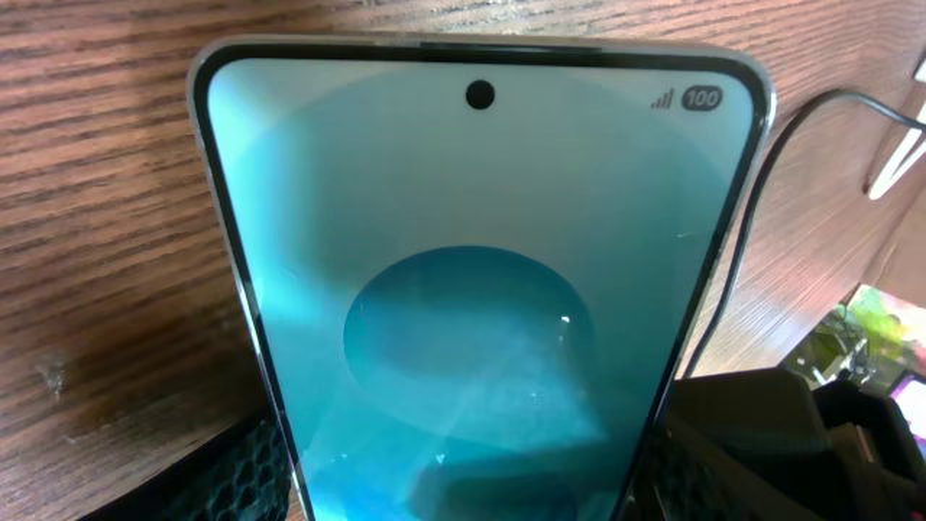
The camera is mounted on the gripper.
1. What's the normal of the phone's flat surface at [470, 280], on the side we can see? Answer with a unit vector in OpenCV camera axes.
[0.02, 0.50, -0.86]
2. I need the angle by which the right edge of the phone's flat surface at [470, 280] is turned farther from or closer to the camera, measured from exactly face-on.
2° farther
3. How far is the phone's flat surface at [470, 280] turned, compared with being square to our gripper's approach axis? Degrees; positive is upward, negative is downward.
-4
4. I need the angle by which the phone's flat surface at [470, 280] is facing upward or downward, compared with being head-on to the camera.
33° down
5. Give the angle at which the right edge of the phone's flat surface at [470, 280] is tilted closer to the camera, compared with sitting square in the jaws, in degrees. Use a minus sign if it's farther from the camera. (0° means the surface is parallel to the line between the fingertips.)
-1
